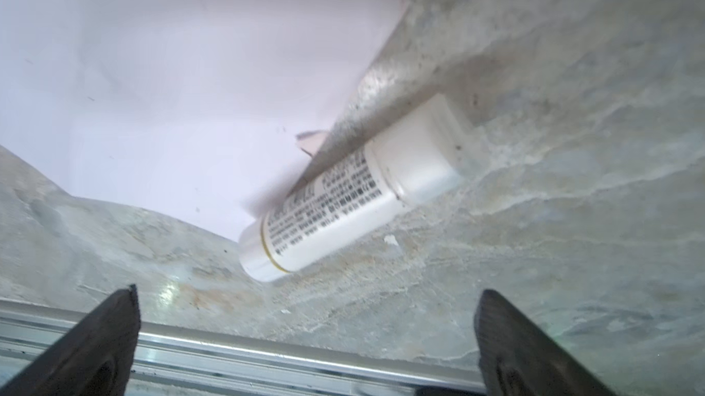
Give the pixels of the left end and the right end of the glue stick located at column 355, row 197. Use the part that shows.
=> column 243, row 269 and column 467, row 124
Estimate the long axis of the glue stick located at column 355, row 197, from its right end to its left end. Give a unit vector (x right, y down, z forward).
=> (-0.74, 0.45, 0.49)
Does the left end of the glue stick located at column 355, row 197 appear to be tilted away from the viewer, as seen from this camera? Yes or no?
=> Yes
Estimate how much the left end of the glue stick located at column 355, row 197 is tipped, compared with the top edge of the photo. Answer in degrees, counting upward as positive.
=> -33
